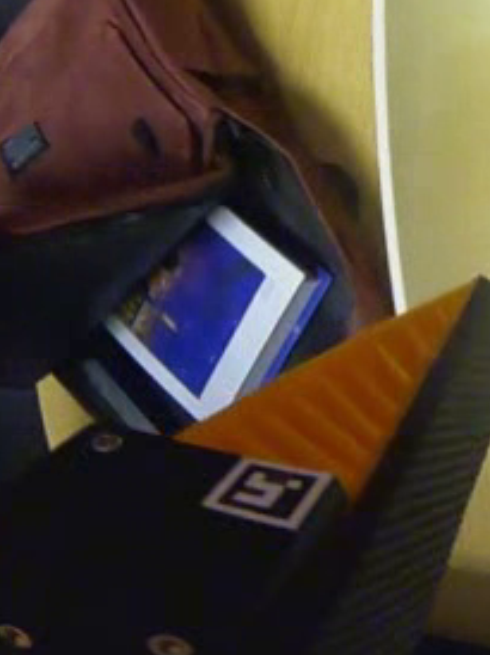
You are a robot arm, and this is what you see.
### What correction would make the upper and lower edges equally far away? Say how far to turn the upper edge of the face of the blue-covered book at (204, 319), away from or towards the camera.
Turn it away from the camera by 9°

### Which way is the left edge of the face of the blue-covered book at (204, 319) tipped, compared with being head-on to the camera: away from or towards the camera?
Away

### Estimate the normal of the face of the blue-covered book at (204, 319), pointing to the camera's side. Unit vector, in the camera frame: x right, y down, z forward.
(-0.64, 0.14, -0.75)

